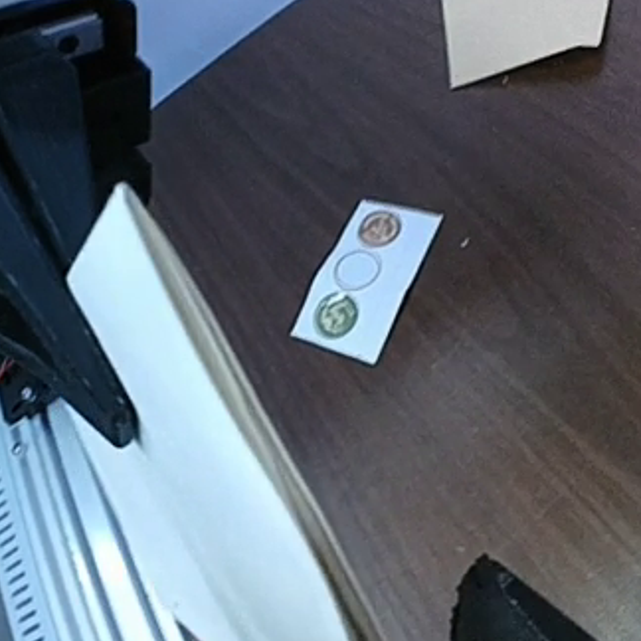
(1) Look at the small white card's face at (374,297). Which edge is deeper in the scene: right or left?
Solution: Left
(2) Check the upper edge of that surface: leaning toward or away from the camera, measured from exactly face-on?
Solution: Away
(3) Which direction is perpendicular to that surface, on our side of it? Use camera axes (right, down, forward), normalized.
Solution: x=-0.35, y=-0.45, z=-0.82
